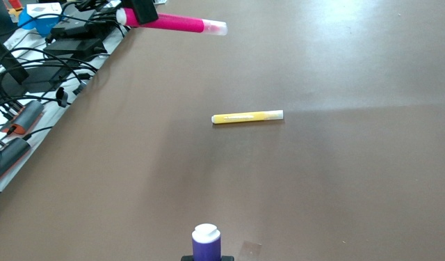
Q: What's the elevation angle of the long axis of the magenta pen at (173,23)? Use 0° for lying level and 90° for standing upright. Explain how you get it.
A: Ends: right (227,27); left (116,19)
Axis, left to right (right, down, forward): x=0.81, y=-0.15, z=0.57
Up: x=-0.17, y=-0.76, z=-0.63
Result: 22°
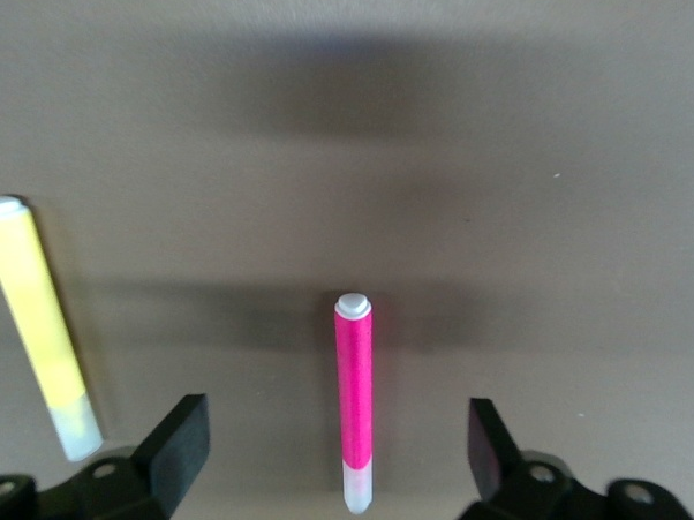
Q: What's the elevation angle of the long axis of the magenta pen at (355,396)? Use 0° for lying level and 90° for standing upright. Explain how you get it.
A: Ends: upper (351,293); lower (360,513)
Axis, lower to upper (right, down, forward): x=-0.04, y=-0.88, z=-0.48
Up: x=-0.02, y=0.45, z=-0.89
Result: 2°
